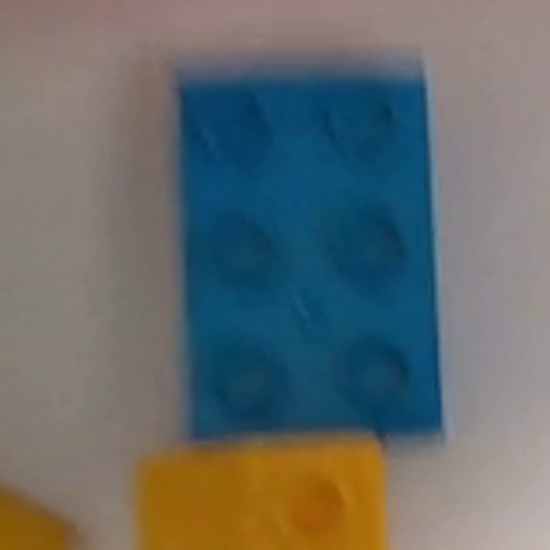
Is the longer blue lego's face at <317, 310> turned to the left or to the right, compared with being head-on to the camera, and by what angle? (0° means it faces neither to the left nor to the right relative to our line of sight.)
2° to the left.
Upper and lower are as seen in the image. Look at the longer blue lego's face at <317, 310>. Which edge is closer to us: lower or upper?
The lower edge.
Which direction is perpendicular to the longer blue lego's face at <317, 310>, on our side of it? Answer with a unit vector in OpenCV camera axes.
(-0.06, -0.19, -0.98)
